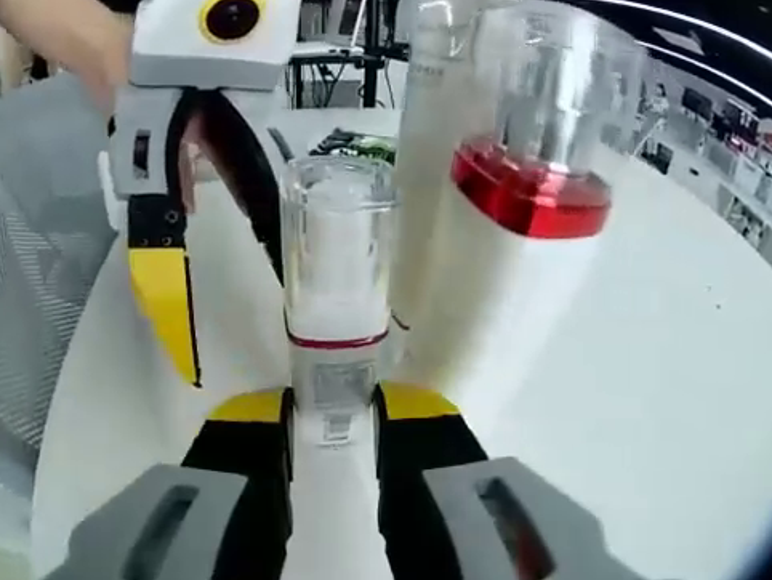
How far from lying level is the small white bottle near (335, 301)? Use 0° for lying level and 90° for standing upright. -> 79°
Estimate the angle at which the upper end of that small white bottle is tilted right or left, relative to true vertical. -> 1° left
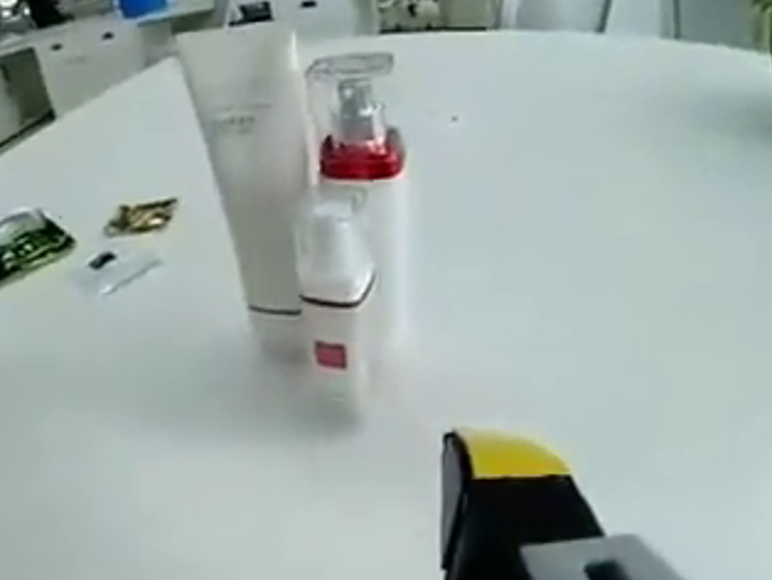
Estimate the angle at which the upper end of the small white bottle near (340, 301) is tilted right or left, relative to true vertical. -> 1° right
